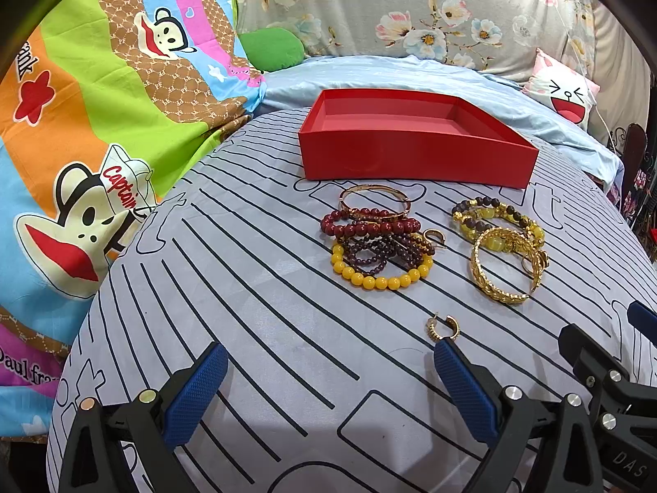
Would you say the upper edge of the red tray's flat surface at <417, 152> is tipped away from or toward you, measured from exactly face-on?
Toward me
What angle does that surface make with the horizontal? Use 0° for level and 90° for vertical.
89 degrees
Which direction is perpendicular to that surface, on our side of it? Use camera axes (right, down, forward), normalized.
x=-0.05, y=0.73, z=-0.68
